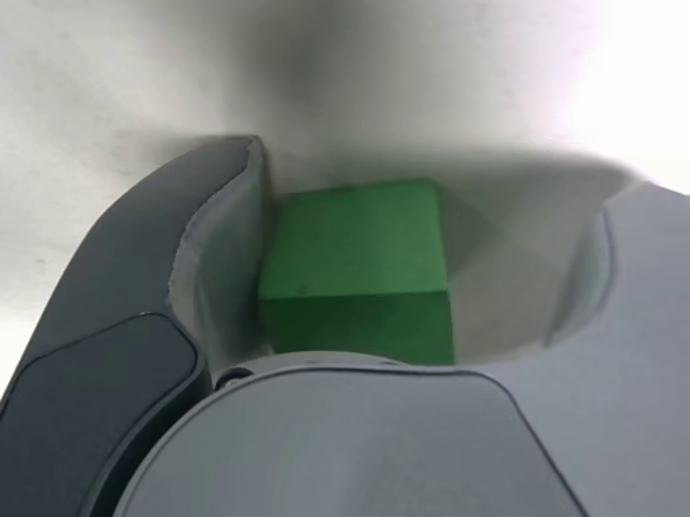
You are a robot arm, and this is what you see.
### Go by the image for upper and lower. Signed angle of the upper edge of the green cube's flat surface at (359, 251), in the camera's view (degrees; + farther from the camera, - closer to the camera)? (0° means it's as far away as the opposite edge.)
48

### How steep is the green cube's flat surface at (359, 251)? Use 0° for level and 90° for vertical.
89 deg

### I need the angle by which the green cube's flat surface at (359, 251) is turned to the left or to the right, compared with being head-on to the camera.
11 deg to the left

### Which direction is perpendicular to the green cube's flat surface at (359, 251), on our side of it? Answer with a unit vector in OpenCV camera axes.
(-0.15, -0.73, -0.67)

